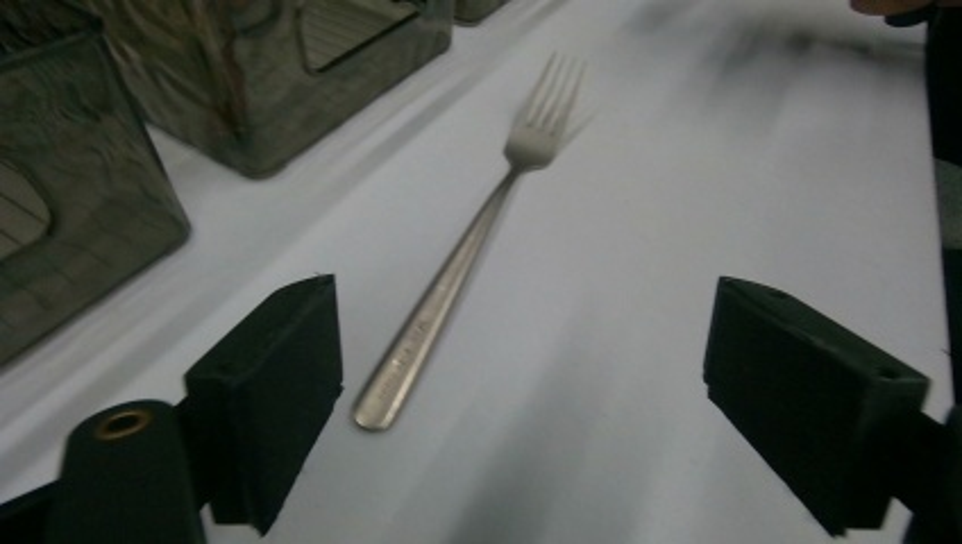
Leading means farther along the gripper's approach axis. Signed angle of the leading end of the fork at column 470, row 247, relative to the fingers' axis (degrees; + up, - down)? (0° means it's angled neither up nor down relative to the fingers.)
32

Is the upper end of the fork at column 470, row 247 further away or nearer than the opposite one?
Further away.

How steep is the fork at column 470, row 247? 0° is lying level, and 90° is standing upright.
0 deg.

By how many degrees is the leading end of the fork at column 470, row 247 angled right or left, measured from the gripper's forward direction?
Right by 26 deg.

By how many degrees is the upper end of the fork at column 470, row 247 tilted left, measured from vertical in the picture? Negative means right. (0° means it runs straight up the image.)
-30

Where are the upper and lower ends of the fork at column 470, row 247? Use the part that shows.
column 579, row 61 and column 363, row 428

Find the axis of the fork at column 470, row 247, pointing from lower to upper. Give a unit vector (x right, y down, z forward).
[0.38, -0.70, 0.60]

